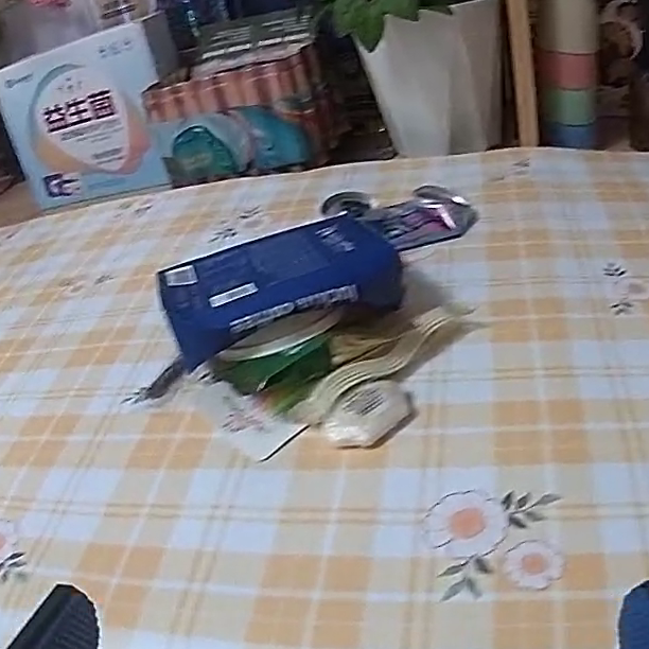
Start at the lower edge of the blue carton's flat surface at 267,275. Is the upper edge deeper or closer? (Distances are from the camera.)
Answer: deeper
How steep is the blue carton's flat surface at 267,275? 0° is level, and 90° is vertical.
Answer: 7 degrees
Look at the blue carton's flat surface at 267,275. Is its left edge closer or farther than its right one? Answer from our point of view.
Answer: farther
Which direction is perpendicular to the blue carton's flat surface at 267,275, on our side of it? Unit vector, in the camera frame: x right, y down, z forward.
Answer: x=-0.24, y=-0.87, z=-0.43
